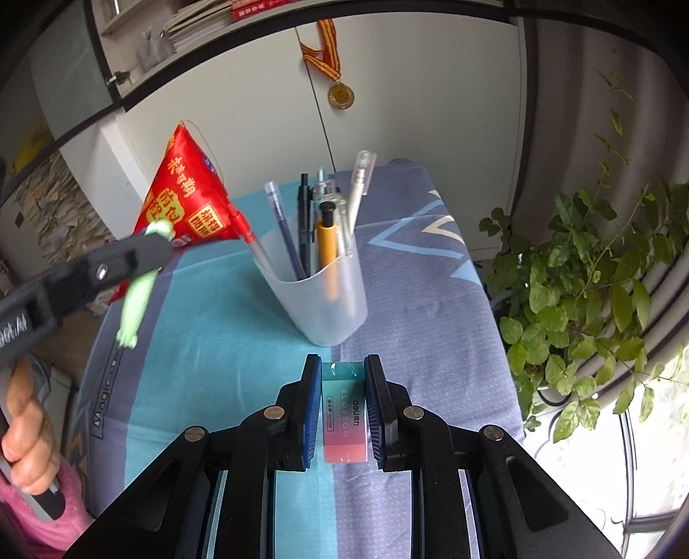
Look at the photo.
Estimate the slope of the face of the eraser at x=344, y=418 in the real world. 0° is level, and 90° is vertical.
25°
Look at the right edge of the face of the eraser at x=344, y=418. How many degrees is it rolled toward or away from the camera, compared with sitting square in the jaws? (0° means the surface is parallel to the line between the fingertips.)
0°
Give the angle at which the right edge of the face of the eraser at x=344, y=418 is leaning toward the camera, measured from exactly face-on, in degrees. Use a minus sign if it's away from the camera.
0
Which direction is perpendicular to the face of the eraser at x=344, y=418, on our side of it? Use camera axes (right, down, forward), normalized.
[0.01, -0.32, -0.95]
